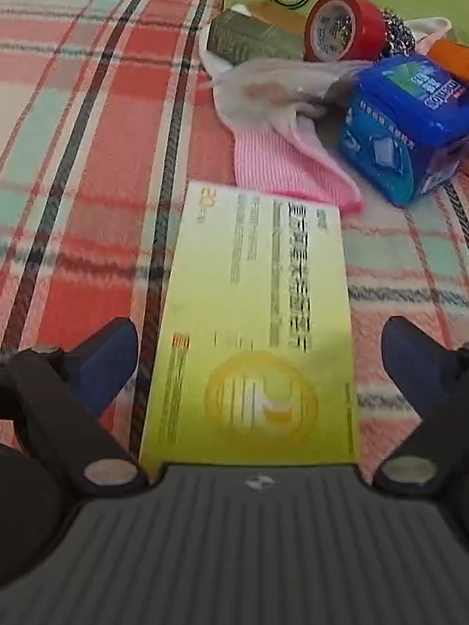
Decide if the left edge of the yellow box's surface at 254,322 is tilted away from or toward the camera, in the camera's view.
toward

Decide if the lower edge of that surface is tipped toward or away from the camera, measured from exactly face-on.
toward

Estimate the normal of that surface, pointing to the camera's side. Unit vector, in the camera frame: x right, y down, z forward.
[0.16, -0.54, -0.82]

